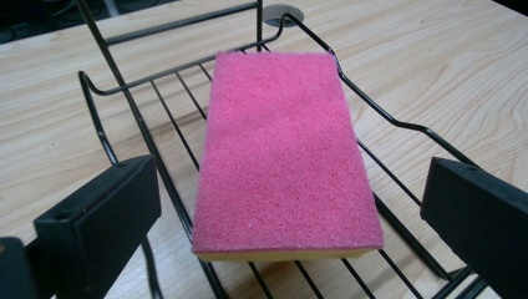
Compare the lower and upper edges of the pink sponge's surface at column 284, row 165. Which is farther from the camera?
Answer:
The upper edge
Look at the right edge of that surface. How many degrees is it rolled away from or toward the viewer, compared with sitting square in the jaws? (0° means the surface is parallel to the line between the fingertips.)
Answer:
3° away from the viewer
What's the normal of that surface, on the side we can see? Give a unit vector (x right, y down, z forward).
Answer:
x=0.05, y=-0.57, z=-0.82
